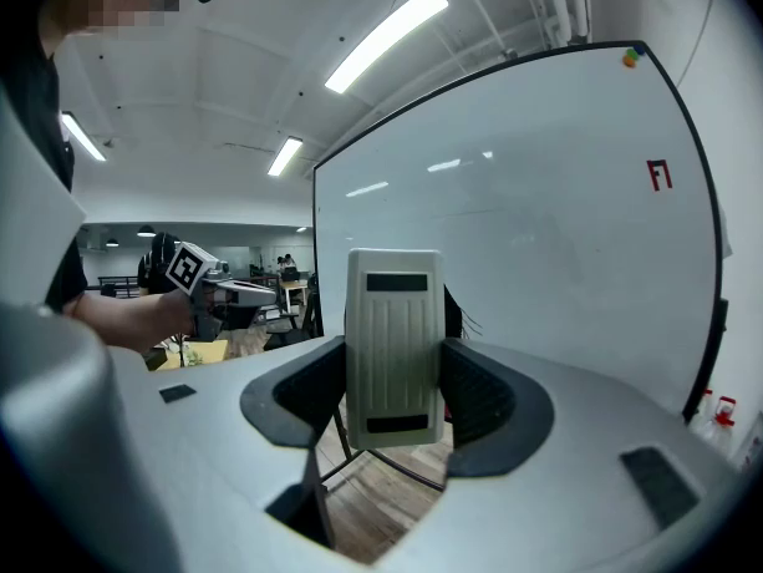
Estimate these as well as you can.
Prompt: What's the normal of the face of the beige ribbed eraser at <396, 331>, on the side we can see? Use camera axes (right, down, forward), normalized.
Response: [0.09, 0.03, -1.00]

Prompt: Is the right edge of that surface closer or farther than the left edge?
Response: farther

